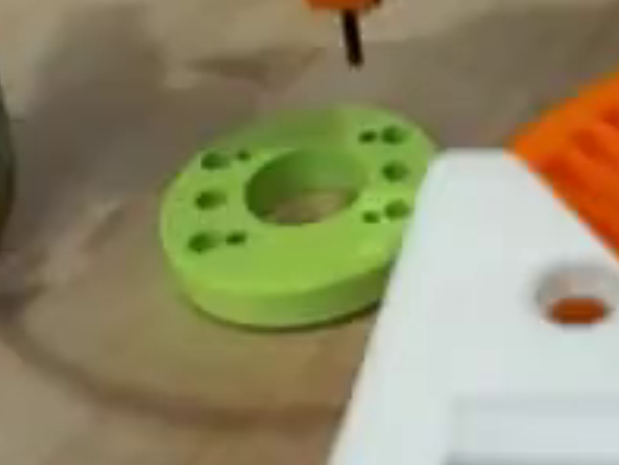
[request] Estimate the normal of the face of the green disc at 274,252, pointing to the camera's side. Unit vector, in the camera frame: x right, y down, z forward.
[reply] (-0.18, -0.71, -0.69)
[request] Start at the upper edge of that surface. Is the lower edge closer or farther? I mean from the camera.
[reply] closer
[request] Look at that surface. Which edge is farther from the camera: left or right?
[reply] the left edge
